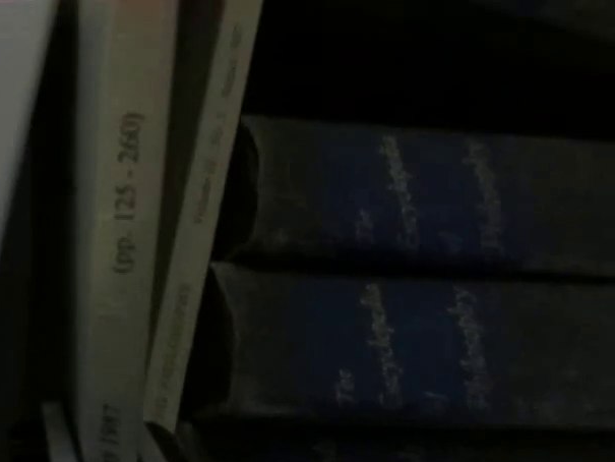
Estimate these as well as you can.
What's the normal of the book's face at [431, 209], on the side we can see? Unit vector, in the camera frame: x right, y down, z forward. x=0.55, y=-0.37, z=-0.75
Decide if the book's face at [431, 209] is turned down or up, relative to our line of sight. up
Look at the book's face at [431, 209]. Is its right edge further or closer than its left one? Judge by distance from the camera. further
